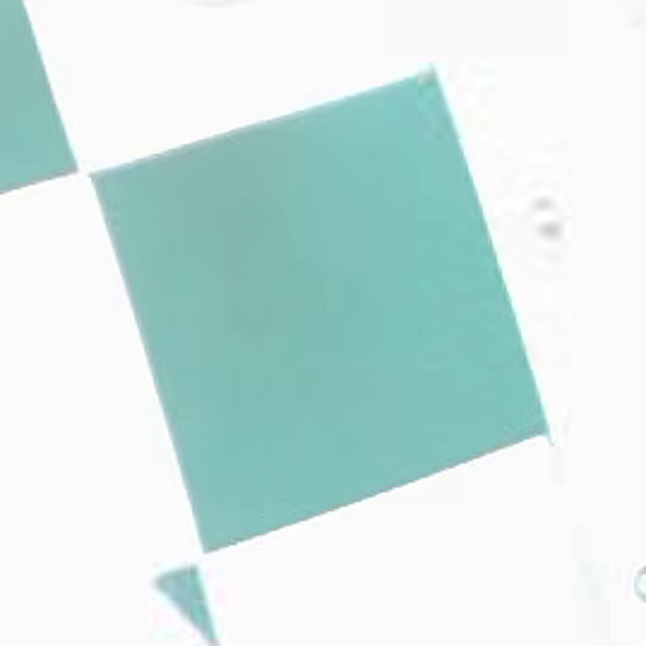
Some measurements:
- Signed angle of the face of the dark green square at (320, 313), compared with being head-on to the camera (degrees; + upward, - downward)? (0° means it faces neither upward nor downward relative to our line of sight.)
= 12
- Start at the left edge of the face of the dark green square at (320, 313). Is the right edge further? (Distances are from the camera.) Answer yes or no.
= yes
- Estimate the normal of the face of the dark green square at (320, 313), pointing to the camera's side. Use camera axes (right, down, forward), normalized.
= (0.29, -0.19, -0.94)
